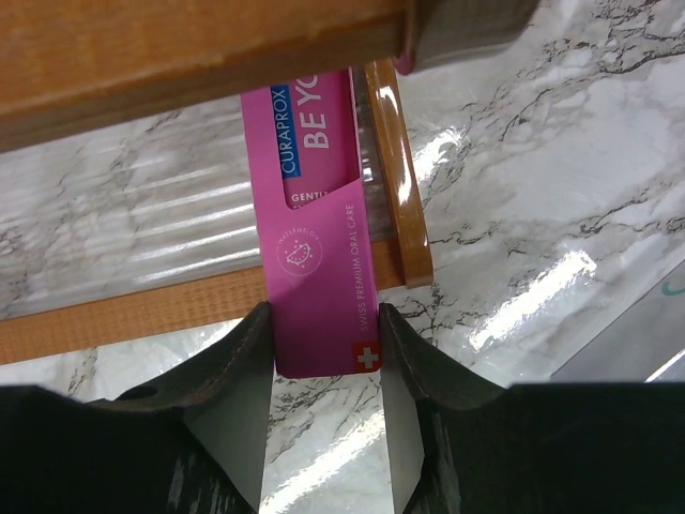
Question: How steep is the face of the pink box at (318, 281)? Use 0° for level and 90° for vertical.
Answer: 2 deg

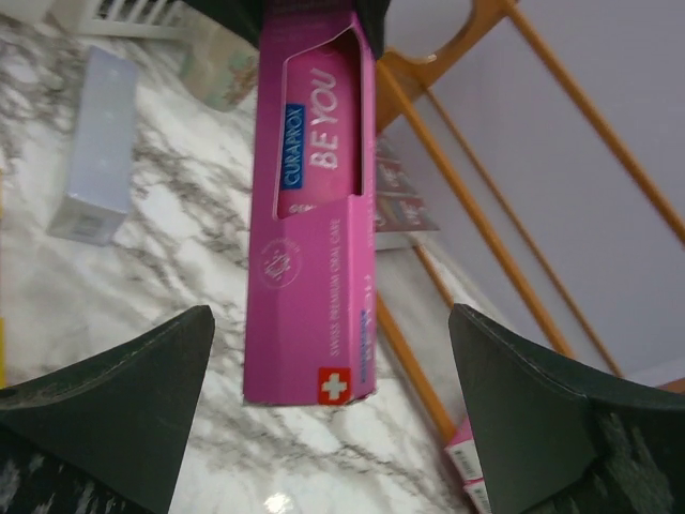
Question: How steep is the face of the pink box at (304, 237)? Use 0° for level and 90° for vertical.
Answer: 63 deg

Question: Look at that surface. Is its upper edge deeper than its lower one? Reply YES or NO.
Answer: YES

